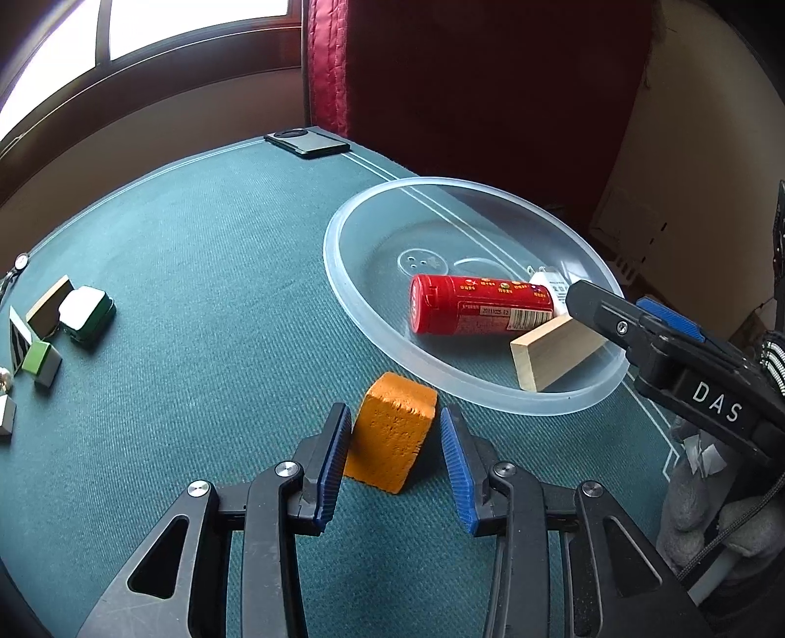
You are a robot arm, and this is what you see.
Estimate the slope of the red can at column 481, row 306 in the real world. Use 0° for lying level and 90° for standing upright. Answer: 0°
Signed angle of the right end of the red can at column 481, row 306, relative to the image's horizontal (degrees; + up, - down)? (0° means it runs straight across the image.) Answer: -1
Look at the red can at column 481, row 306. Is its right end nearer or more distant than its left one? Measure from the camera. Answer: more distant
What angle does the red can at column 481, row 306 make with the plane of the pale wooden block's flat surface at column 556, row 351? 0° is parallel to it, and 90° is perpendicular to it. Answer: 7°
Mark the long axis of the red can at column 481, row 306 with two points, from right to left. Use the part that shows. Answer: column 553, row 308 and column 409, row 305
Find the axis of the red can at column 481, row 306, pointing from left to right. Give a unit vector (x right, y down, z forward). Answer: [0.99, 0.00, 0.16]
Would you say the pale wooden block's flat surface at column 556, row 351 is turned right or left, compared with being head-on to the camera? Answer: right
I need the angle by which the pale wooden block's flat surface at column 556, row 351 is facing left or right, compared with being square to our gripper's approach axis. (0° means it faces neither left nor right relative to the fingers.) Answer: right by 16°
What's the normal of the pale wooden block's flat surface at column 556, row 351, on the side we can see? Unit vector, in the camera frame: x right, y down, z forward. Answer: [0.27, -0.05, -0.96]
